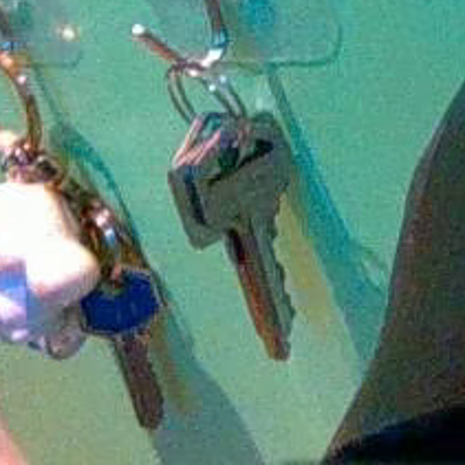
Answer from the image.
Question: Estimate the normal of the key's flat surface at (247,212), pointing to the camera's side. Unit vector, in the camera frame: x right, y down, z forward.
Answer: [0.57, 0.29, -0.77]

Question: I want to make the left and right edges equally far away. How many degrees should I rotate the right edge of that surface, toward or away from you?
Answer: turn it toward me by 37°

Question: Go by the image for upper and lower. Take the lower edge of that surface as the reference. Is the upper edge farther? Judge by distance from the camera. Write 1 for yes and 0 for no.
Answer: 0

